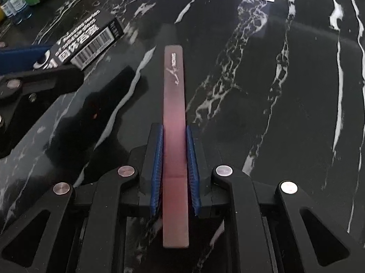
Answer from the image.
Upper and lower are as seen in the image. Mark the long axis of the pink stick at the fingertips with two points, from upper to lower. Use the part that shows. (173, 45) and (175, 248)
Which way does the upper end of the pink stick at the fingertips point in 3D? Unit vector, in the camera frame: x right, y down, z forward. x=-0.03, y=-0.95, z=0.31
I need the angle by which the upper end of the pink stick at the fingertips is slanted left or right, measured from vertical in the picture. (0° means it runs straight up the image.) left by 1°
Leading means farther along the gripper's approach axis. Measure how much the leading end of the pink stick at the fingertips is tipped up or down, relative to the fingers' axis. up by 40°
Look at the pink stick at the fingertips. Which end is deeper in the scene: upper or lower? the upper end
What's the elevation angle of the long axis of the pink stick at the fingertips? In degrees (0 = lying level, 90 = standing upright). 1°
